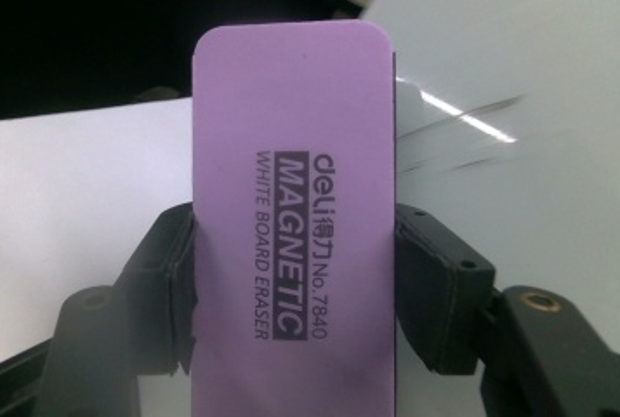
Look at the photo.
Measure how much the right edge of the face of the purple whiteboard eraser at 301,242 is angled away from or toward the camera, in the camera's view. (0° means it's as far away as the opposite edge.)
1 degree away
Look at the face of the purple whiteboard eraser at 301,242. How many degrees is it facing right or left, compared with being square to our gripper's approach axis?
6 degrees left
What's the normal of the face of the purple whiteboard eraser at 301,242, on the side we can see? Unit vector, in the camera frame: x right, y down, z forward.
x=0.05, y=-0.01, z=-1.00
